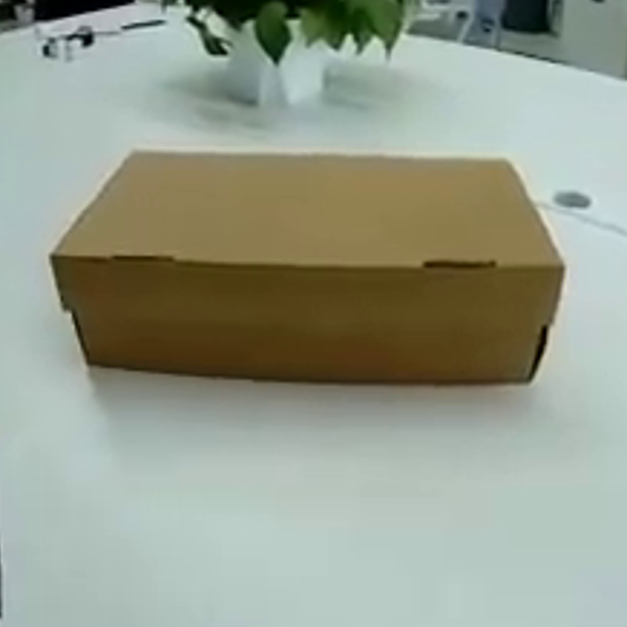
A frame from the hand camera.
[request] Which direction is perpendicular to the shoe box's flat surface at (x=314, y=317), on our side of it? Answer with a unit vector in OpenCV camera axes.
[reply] x=-0.08, y=0.65, z=-0.76
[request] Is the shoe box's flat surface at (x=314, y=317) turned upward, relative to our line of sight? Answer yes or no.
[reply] no
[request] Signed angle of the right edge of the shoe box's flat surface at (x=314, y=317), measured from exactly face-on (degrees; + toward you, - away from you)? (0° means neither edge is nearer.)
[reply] 6
